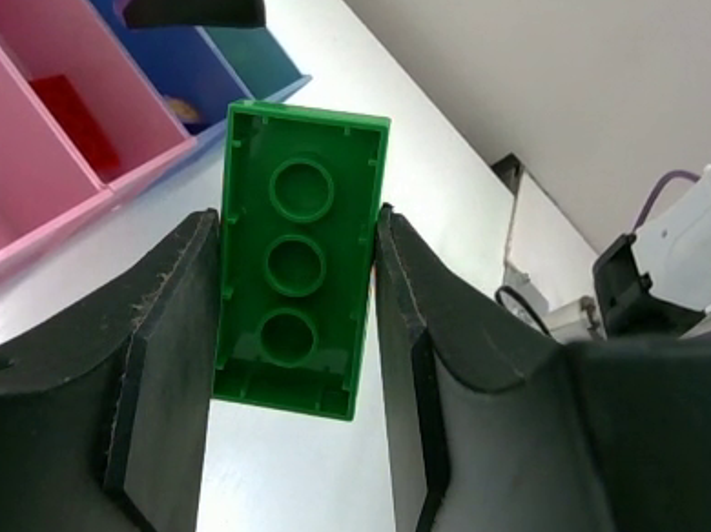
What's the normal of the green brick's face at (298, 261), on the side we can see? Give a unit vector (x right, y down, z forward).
(-0.07, 0.36, -0.93)

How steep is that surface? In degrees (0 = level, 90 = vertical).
71°

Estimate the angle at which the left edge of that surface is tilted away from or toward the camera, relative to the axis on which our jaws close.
6° away from the camera

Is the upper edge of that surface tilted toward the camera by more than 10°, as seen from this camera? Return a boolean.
true

